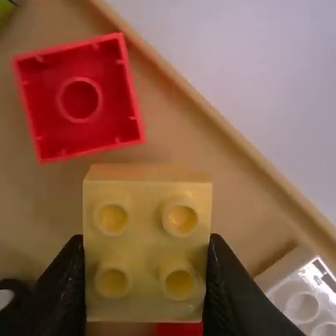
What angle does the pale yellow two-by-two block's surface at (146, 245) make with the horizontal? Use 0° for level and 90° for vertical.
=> 8 degrees.
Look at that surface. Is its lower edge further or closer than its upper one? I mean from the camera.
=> Further.
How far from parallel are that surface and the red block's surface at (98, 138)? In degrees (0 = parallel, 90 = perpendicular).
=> 4 degrees.
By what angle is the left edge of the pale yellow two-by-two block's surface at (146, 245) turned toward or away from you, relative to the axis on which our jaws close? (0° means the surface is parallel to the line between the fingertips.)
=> Away by 2 degrees.
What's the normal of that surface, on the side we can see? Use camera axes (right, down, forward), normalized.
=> [0.05, 0.16, -0.99]
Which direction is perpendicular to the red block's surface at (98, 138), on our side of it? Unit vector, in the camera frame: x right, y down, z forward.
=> [0.00, 0.20, -0.98]
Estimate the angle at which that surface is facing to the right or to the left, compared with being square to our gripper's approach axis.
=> Left by 5 degrees.
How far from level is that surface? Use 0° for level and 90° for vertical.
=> 9 degrees.
